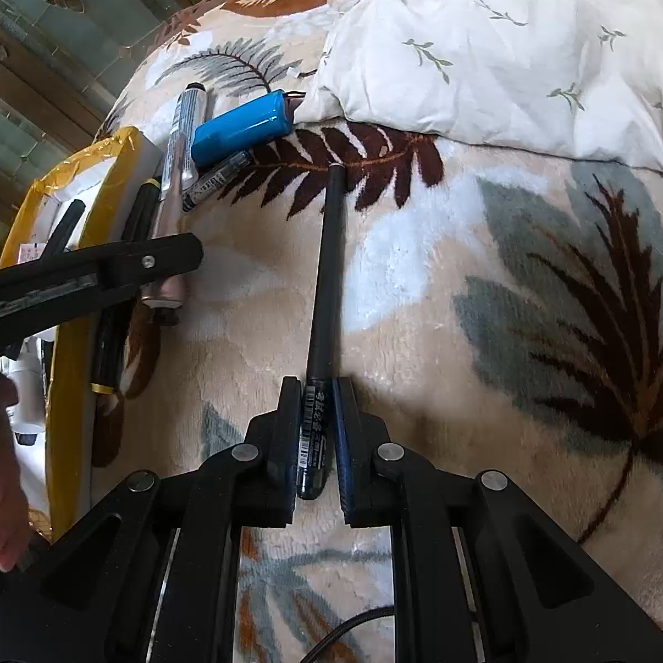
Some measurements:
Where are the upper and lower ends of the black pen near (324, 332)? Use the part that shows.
(339, 164) and (306, 500)
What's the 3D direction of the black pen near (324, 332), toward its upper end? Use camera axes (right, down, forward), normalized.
x=0.09, y=-0.97, z=0.23
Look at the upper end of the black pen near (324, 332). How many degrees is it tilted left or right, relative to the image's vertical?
right by 6 deg
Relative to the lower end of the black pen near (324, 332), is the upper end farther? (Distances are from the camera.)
yes
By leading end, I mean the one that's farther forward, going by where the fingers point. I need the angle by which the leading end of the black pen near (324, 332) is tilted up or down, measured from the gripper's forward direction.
up by 58 deg
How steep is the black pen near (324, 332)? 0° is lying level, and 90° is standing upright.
1 deg
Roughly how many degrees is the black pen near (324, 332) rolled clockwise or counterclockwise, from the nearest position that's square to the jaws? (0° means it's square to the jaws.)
clockwise by 7 deg
